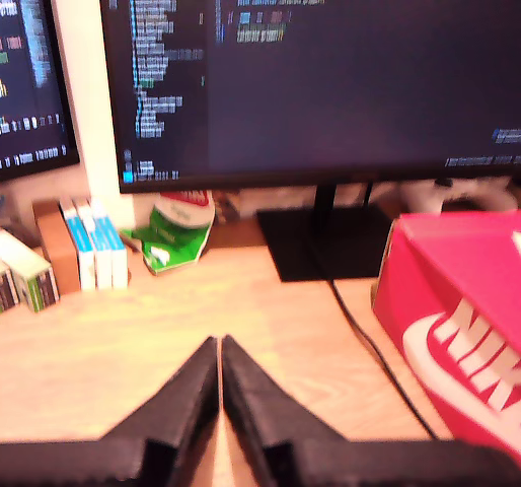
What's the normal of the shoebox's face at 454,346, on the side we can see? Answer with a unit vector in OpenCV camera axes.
x=-0.97, y=0.04, z=-0.25
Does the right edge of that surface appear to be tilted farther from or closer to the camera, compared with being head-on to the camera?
closer
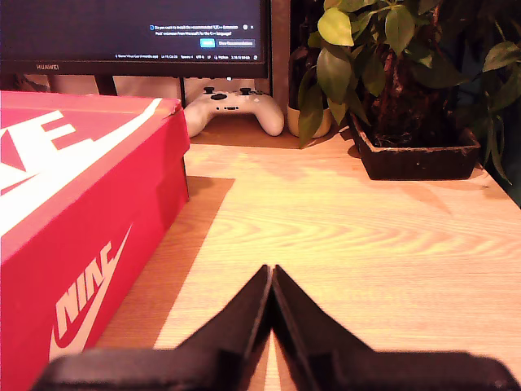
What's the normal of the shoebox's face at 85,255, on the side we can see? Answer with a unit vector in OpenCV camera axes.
x=0.98, y=0.13, z=-0.13
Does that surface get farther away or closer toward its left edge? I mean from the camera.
closer
